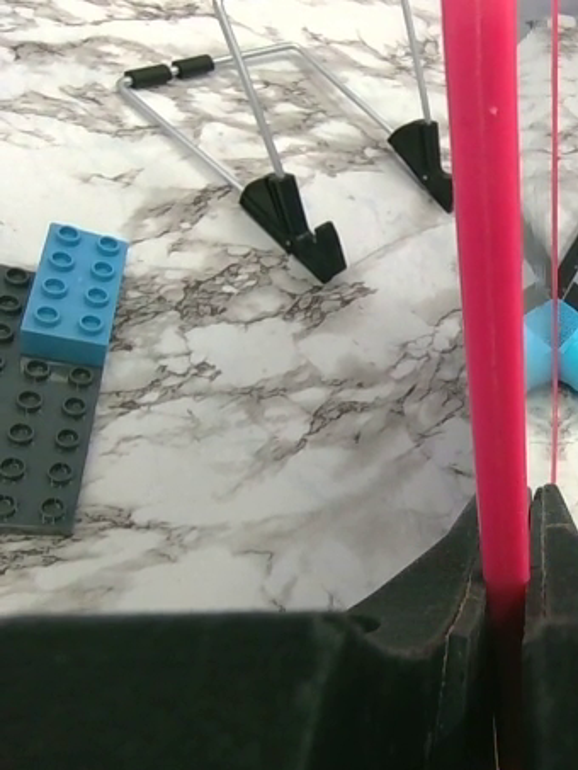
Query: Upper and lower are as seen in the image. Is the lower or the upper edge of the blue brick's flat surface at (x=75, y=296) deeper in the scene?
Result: upper
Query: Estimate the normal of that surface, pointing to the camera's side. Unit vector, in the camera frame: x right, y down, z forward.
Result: [0.32, -0.49, -0.81]
